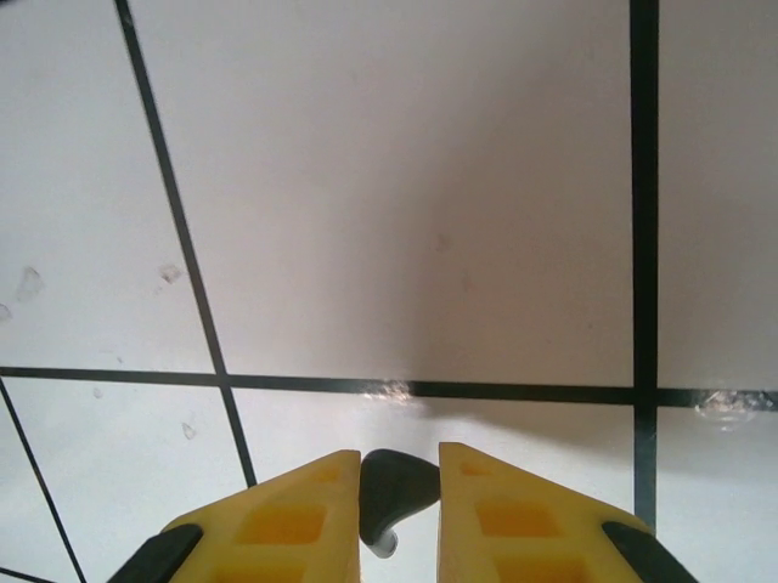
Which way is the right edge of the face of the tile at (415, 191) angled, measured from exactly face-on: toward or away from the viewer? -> Toward.
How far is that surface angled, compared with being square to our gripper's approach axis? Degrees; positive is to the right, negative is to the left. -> -20
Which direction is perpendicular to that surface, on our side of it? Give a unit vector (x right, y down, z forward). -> x=-0.35, y=0.30, z=-0.89
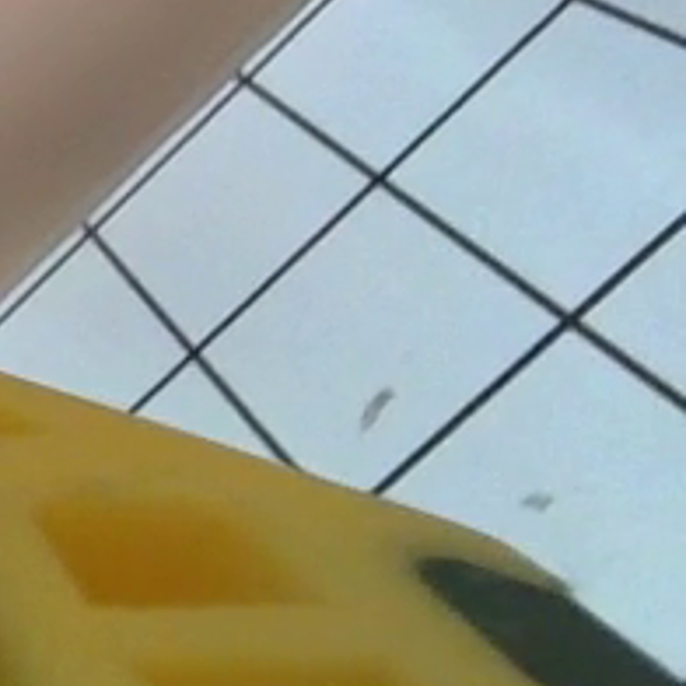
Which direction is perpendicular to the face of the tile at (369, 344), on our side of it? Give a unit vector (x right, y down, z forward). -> x=-0.51, y=-0.48, z=-0.71
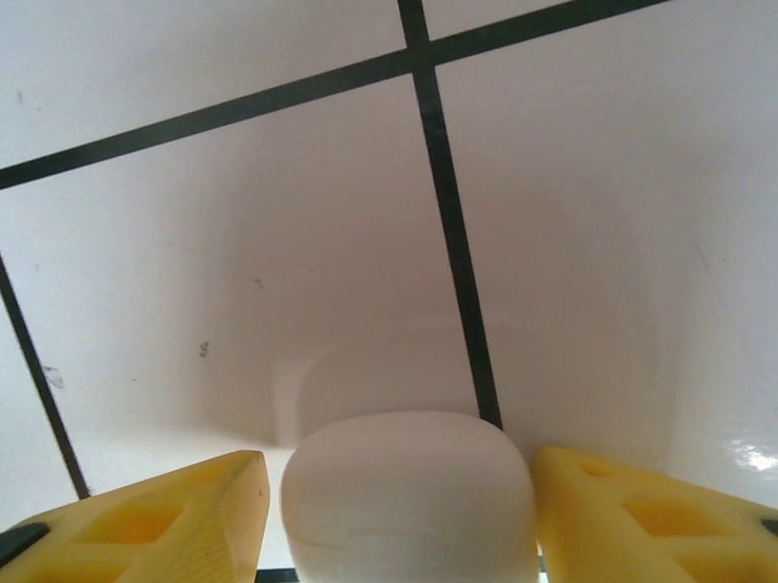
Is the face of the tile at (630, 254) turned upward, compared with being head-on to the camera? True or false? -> False.
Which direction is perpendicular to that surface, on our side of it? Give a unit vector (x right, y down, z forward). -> x=-0.18, y=0.21, z=-0.96
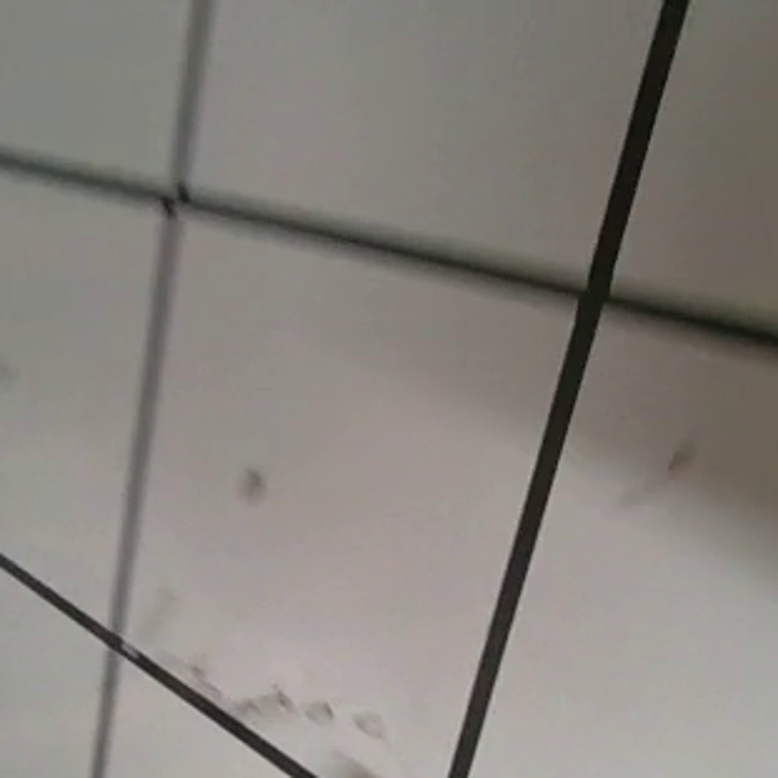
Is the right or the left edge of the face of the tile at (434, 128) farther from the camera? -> Left.
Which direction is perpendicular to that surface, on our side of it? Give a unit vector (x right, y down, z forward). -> x=-0.65, y=-0.04, z=-0.76
